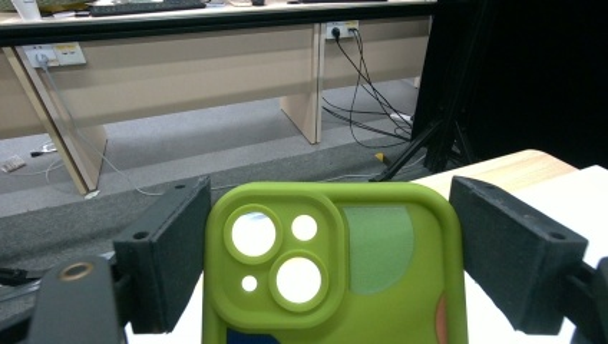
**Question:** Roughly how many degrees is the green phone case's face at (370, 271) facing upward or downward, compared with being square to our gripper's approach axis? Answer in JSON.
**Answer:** {"direction": "up", "degrees": 22}

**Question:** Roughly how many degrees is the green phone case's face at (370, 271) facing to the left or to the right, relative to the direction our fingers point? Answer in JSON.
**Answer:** {"direction": "right", "degrees": 3}

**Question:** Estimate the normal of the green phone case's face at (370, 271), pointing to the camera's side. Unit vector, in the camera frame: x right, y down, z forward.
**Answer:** (0.04, -0.07, -1.00)

